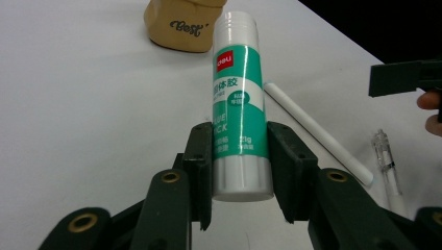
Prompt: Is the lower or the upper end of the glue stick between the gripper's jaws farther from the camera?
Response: The upper end

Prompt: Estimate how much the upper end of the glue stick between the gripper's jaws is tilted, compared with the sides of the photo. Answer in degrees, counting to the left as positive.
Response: 2

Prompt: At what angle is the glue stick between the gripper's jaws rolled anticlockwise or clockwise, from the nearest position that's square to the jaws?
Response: 0°

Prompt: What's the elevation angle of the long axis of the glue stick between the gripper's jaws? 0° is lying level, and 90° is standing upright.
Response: 17°

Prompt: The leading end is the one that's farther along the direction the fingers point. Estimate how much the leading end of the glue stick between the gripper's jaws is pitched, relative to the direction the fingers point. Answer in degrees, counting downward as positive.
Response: -48

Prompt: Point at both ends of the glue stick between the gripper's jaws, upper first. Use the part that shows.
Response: <234, 11> and <240, 201>

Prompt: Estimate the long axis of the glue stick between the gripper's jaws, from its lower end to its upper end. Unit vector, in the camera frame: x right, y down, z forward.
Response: x=0.00, y=-0.92, z=0.40

